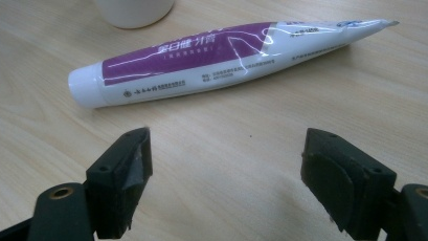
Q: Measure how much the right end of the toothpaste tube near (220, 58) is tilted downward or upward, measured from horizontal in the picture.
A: Upward by 12°.
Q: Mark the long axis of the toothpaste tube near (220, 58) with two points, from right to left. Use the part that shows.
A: (397, 20) and (71, 90)
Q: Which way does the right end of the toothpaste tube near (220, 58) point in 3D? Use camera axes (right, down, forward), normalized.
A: (0.98, -0.20, -0.01)
